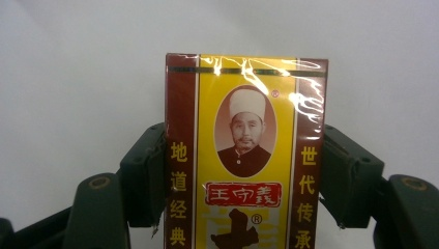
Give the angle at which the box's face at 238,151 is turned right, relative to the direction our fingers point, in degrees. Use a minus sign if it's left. -1
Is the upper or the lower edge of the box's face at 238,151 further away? Lower.
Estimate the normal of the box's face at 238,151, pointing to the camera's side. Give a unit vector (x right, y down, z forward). [-0.01, 0.09, -1.00]
